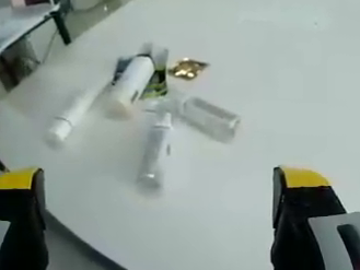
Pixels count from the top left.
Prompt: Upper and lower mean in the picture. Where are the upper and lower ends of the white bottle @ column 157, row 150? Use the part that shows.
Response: column 166, row 112 and column 148, row 188

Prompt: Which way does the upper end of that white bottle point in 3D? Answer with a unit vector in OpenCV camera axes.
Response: x=0.13, y=-0.81, z=0.58

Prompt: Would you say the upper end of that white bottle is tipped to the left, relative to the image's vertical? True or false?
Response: False

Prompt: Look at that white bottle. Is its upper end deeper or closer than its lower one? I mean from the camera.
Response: Deeper

